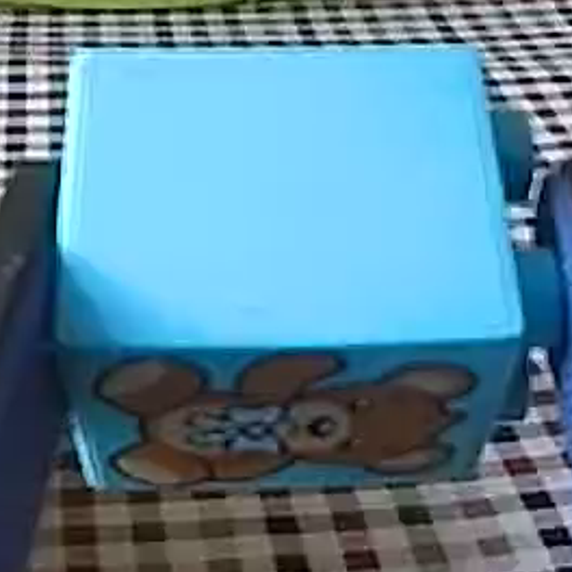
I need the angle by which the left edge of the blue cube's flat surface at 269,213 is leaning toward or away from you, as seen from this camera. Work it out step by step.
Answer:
Normal (right, down, forward): [0.02, -0.43, -0.90]
Result: 1° toward me
